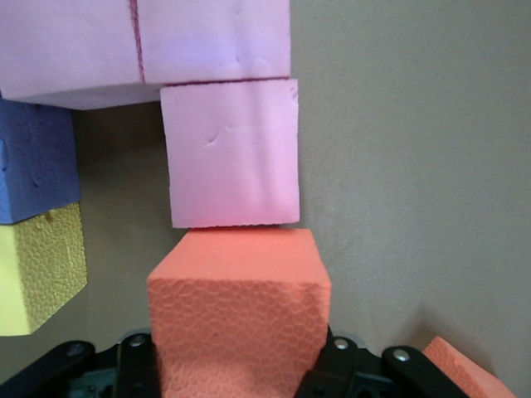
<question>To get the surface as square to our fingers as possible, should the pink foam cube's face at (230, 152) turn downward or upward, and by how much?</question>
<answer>turn it up by 7°</answer>
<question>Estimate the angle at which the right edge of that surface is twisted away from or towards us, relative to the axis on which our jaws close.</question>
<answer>away by 1°</answer>
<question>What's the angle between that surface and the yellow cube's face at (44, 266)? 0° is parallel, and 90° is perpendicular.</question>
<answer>89°</answer>
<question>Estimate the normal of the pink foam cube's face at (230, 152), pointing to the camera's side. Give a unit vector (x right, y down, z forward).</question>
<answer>[0.00, 0.20, -0.98]</answer>
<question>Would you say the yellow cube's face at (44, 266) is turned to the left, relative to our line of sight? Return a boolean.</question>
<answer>false</answer>
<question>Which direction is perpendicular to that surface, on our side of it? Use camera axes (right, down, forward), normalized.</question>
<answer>[1.00, 0.01, 0.03]</answer>
